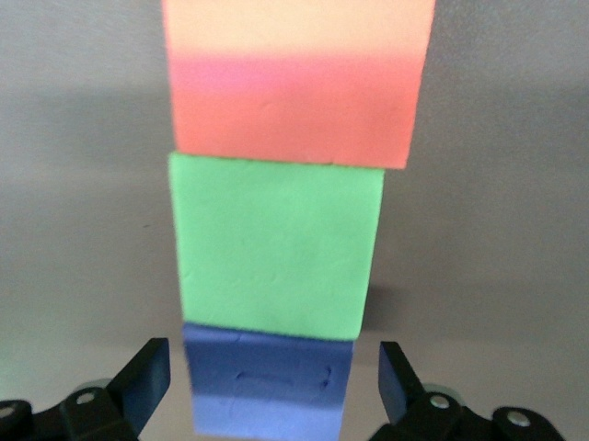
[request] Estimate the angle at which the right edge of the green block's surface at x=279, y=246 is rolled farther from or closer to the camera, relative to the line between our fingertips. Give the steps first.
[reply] Normal (right, down, forward): (-0.11, 0.37, -0.92)
Line between the fingertips: (1.00, -0.02, -0.01)
Result: closer by 6 degrees
